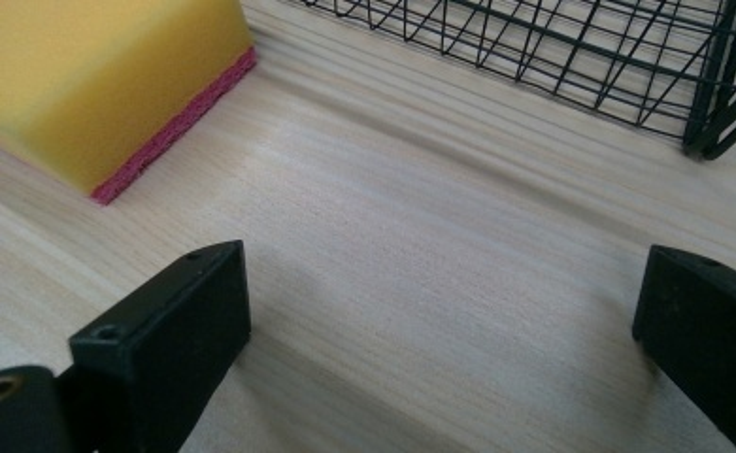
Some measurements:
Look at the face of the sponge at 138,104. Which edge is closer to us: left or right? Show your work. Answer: Normal (right, down, forward): x=0.83, y=0.43, z=-0.35
Result: Left.
